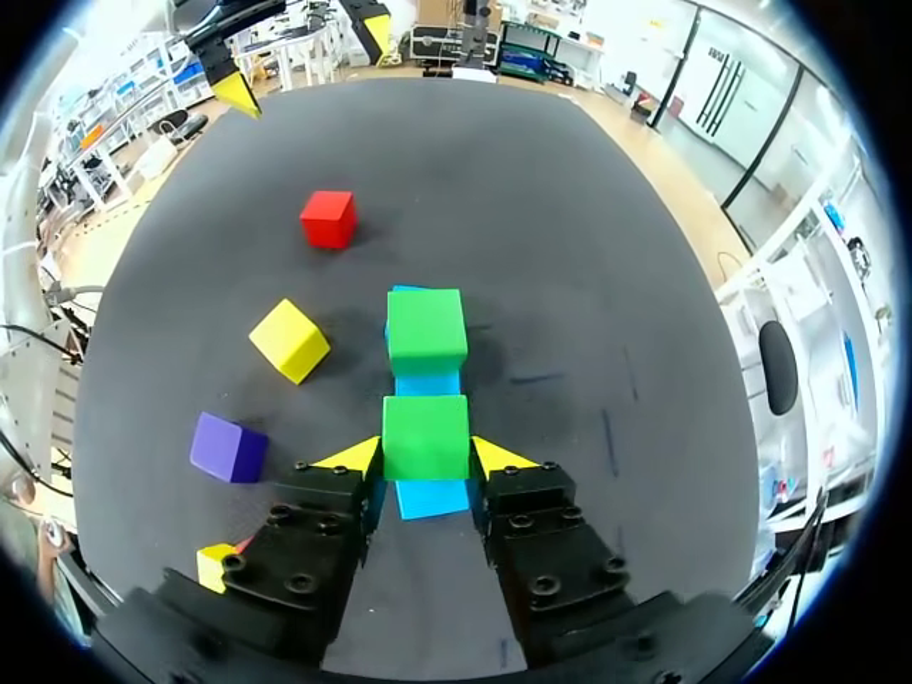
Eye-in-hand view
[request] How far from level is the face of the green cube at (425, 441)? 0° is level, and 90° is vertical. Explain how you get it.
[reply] Normal (right, down, forward): [0.11, -0.42, -0.90]
Up: [0.13, -0.40, -0.91]
Result: 2 degrees.
